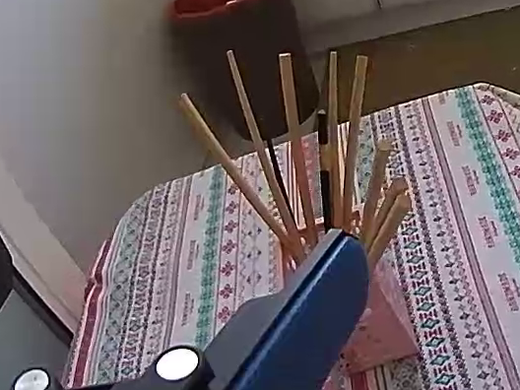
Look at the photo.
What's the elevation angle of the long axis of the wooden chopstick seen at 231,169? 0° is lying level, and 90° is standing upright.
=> 60 degrees.
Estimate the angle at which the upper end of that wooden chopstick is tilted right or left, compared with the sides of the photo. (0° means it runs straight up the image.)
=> 37 degrees left.
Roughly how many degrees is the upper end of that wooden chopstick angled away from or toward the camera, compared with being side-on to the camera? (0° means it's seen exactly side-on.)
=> 2 degrees toward the camera.
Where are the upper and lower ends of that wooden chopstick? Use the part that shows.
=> 179,95 and 287,240
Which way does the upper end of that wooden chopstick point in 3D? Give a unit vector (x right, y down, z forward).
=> [-0.63, -0.77, -0.10]
